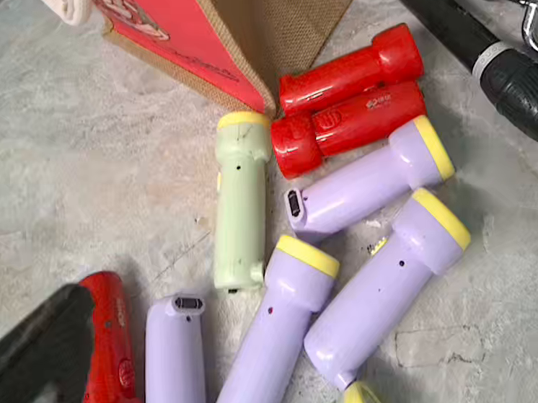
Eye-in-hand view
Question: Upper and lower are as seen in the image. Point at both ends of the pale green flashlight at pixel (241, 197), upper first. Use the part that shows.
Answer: (243, 111) and (238, 290)

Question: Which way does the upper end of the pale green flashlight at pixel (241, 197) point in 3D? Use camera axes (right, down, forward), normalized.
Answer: [-0.01, -0.97, 0.23]

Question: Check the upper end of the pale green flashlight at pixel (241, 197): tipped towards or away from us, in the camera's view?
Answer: away

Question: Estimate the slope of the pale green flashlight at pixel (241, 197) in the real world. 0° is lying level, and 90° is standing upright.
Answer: 6 deg

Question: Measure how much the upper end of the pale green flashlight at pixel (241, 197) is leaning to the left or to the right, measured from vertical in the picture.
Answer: 2 deg right

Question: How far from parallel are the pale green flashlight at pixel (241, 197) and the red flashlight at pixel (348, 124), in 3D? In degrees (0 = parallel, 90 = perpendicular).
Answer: 76 deg

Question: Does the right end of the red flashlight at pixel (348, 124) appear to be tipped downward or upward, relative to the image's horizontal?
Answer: up

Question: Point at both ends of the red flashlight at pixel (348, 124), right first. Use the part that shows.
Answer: (421, 93) and (275, 156)

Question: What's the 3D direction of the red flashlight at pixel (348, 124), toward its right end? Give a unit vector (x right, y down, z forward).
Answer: [0.90, -0.33, -0.30]

